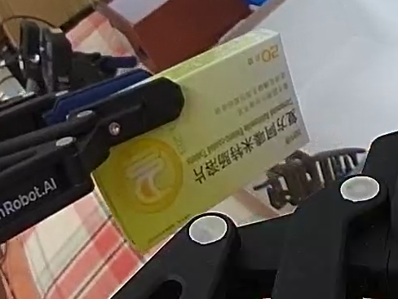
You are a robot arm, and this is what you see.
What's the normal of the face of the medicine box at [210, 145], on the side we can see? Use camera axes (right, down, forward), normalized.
x=0.43, y=0.27, z=-0.86
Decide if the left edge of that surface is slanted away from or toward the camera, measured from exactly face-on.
toward
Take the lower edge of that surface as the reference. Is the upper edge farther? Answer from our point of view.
nope
